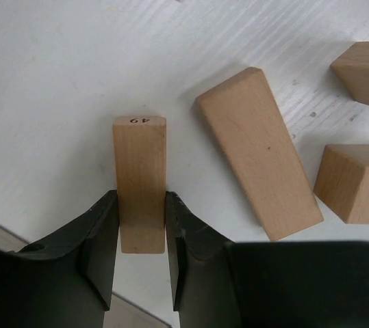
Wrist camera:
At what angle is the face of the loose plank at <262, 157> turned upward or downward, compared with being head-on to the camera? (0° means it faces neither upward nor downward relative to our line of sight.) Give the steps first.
Normal (right, down, forward): [0.08, 0.39, -0.92]
Result: 23 deg downward
